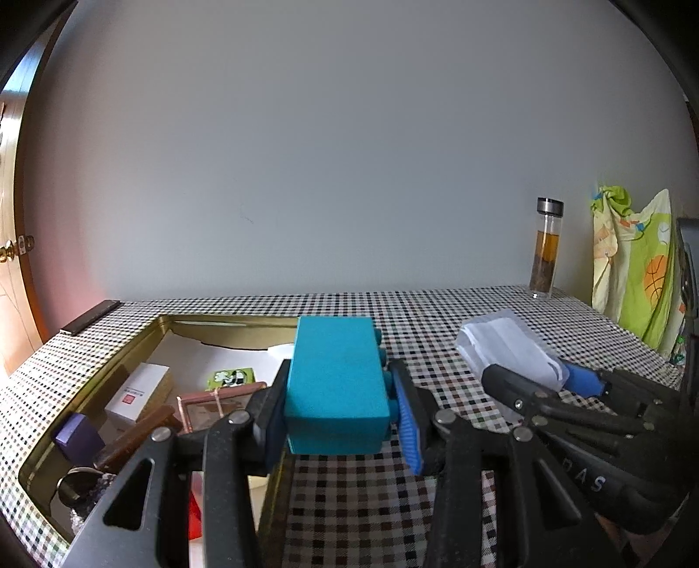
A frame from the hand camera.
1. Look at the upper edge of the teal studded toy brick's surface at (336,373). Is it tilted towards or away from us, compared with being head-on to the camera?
away from us
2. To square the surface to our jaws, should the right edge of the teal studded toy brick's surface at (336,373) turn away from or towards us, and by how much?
0°
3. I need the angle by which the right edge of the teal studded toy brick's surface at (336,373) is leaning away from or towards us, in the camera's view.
0°
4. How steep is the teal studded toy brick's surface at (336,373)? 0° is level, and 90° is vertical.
13°
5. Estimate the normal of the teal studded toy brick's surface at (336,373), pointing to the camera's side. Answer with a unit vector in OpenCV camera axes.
[0.03, -0.85, -0.52]
